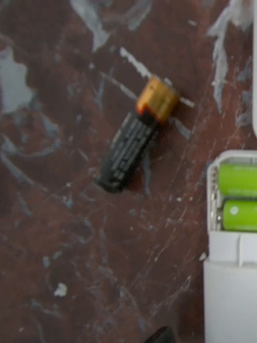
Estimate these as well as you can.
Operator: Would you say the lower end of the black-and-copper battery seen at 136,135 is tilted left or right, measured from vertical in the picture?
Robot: Left
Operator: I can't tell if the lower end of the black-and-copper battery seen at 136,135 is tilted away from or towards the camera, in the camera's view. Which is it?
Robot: Away
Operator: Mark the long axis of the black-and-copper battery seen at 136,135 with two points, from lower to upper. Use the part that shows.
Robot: 105,190 and 166,82
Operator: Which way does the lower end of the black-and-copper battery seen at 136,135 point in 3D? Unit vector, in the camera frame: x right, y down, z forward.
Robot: (-0.44, 0.82, 0.35)
